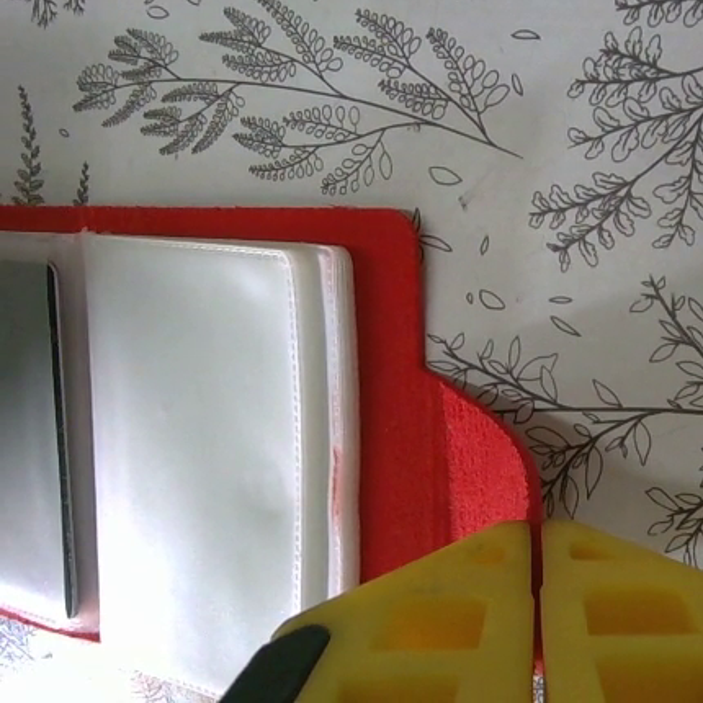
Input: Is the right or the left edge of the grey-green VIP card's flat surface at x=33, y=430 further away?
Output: The left edge.
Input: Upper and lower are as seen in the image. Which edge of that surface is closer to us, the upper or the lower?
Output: The upper edge.
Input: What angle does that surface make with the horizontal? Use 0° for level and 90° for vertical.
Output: 4°.
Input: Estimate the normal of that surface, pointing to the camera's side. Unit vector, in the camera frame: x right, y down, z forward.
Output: x=-0.63, y=0.19, z=-0.75
